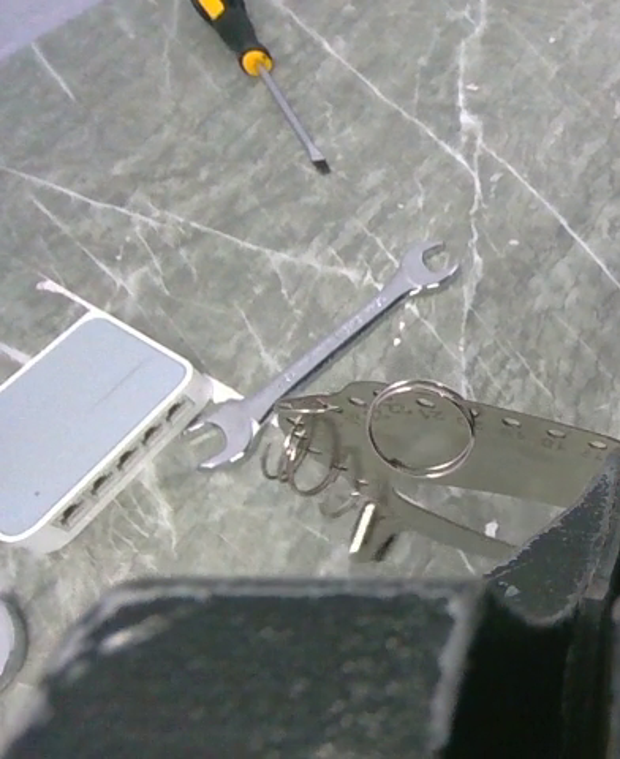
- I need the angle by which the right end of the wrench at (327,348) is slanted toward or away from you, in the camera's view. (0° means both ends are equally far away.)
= 9° away from me
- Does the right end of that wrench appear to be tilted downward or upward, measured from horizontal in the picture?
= Upward
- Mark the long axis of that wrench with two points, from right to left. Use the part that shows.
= (446,249) and (192,461)
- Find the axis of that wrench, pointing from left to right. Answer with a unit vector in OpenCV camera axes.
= [0.72, -0.68, 0.11]
